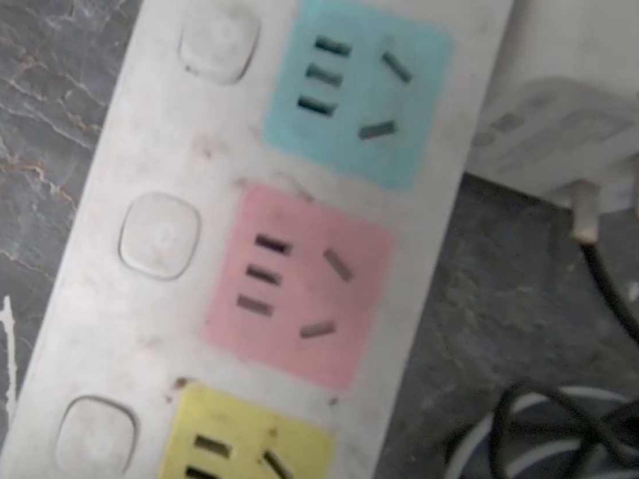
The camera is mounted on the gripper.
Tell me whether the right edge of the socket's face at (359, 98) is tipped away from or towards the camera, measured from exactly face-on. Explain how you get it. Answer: Normal (right, down, forward): x=0.44, y=-0.25, z=-0.86
Result: Away
